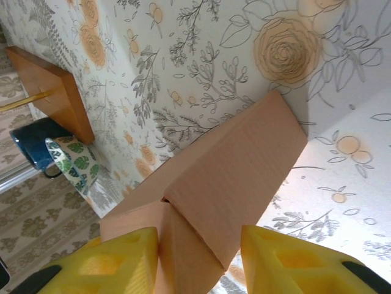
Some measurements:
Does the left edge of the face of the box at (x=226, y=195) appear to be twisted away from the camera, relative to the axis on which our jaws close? No
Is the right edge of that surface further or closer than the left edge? Further
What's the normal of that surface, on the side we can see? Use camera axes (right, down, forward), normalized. x=0.54, y=-0.23, z=-0.81
